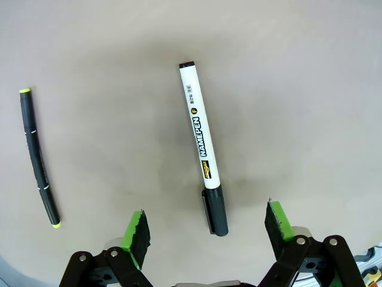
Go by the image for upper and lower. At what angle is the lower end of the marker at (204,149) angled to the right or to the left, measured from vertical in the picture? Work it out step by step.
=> Ends: lower (220,236); upper (187,62)
Result: 11 deg to the right
